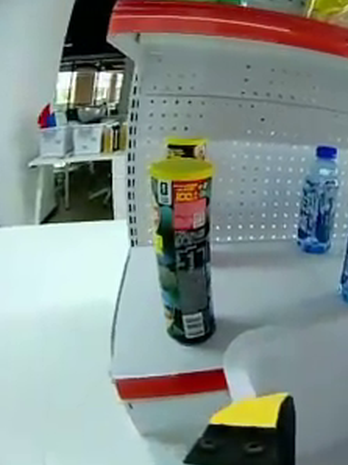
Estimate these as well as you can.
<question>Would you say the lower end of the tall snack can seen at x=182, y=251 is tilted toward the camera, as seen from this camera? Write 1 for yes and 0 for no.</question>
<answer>0</answer>
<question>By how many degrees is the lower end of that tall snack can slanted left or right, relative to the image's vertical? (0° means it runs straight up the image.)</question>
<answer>Right by 4°</answer>
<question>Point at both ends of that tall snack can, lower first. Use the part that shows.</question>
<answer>x=194, y=343 and x=181, y=158</answer>
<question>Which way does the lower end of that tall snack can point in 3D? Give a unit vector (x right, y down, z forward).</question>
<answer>(0.06, 0.91, 0.41)</answer>
